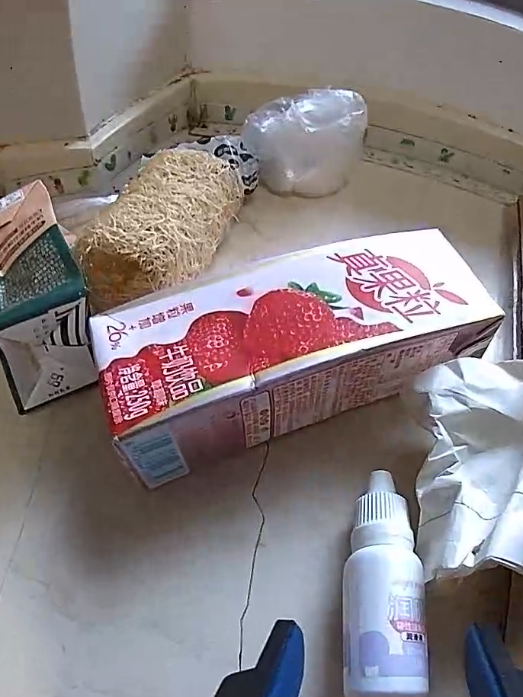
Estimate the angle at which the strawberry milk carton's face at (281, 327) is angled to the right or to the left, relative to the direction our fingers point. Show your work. Normal (right, down, forward): (-0.03, -0.60, -0.80)
Fingers: (0.23, 0.09, 0.97)
Result: Right by 12°
